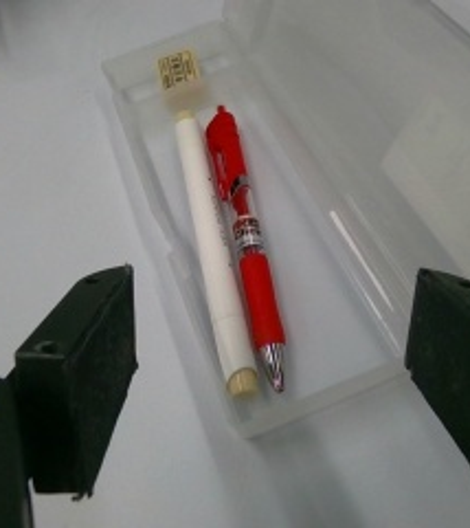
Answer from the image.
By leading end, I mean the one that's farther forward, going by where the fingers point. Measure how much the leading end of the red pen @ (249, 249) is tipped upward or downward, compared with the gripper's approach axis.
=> up by 39°
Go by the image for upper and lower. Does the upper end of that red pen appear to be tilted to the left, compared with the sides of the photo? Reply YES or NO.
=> YES
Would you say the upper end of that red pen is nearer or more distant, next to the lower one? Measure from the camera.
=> more distant
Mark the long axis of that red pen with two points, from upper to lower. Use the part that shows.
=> (216, 107) and (281, 390)
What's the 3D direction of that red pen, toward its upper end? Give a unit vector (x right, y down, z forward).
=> [-0.17, -0.83, 0.53]
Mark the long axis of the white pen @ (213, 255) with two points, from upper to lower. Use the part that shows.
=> (183, 111) and (243, 397)
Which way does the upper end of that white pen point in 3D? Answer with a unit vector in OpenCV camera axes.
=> [-0.19, -0.82, 0.54]
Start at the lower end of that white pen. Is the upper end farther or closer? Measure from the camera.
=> farther
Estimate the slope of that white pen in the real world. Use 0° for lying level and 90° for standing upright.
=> 0°
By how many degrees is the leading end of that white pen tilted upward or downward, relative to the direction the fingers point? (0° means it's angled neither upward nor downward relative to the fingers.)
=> up by 38°
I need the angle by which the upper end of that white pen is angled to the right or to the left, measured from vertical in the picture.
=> left by 12°
